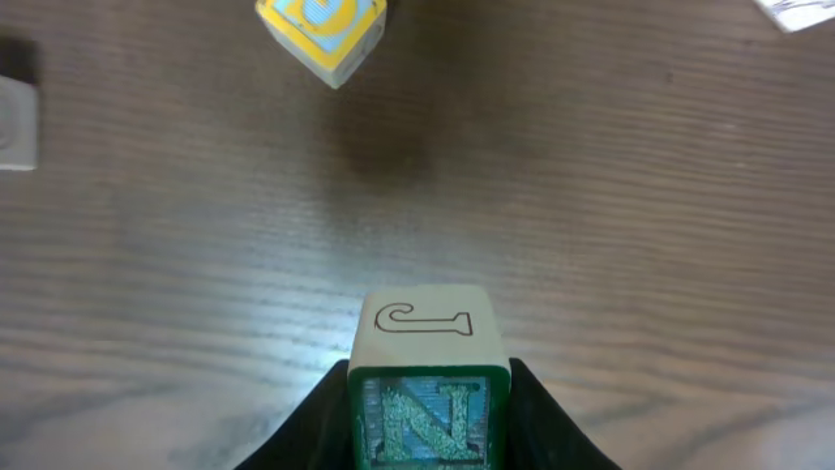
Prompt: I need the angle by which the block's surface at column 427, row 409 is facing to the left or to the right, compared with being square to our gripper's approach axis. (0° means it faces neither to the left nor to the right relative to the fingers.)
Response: 1 degree right

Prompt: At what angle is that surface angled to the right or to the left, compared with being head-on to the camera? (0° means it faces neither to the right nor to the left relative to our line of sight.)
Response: 2 degrees right

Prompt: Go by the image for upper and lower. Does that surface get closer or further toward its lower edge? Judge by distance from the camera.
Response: further

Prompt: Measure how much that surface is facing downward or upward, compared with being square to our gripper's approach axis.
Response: 11 degrees up

